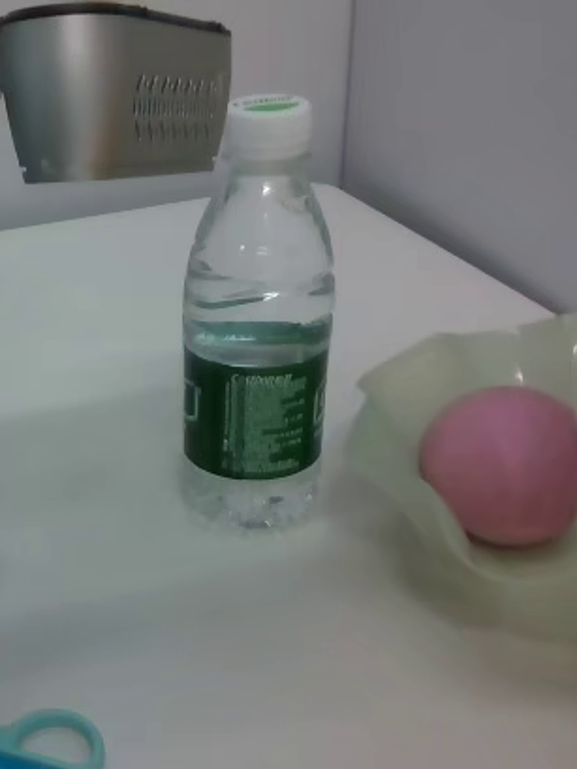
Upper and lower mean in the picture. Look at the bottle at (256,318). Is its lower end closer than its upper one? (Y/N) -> N
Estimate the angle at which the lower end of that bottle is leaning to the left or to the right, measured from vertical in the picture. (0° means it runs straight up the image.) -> left by 4 degrees
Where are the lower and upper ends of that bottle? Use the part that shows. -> (243,529) and (272,95)
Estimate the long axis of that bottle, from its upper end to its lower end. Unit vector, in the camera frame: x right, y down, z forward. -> [-0.06, 0.96, 0.27]
